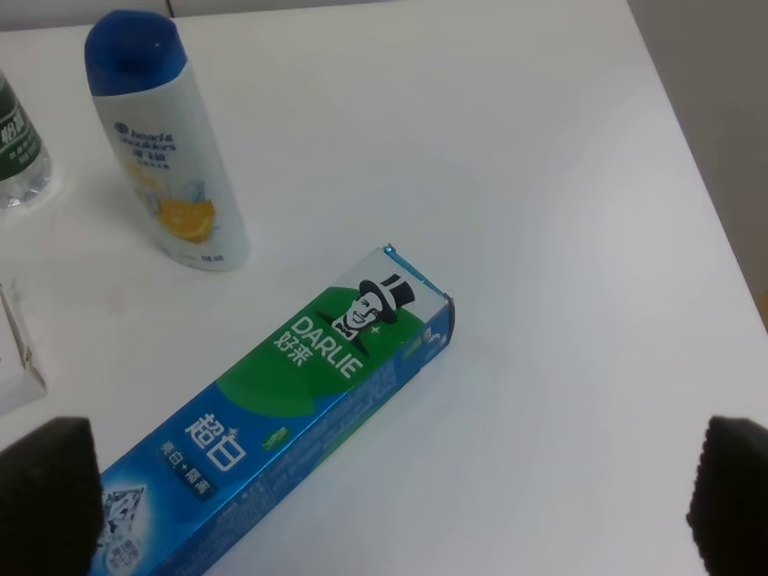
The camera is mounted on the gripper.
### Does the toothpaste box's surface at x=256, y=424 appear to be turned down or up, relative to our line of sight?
Up

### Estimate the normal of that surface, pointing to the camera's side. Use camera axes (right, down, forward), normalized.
[-0.04, -0.58, -0.81]

